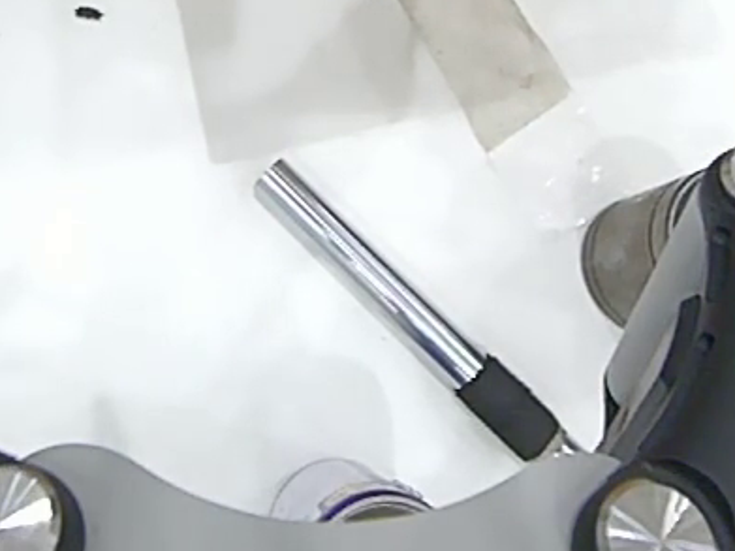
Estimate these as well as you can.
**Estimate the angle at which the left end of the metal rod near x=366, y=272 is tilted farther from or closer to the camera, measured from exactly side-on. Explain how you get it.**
Ends: left x=262, y=173; right x=477, y=377
Axis, right to left (right, down, forward): x=-0.75, y=-0.66, z=-0.07
Result: Closer by 4°.

